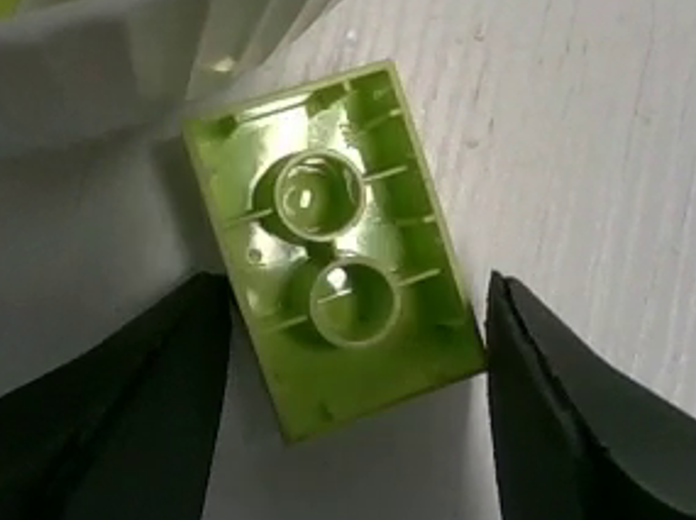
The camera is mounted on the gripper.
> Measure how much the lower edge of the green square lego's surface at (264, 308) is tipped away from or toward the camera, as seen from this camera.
4° away from the camera.
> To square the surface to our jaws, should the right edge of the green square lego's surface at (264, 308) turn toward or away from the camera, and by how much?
Turn it 8° toward the camera.
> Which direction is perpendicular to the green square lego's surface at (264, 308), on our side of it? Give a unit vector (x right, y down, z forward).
(0.10, 0.02, -0.99)
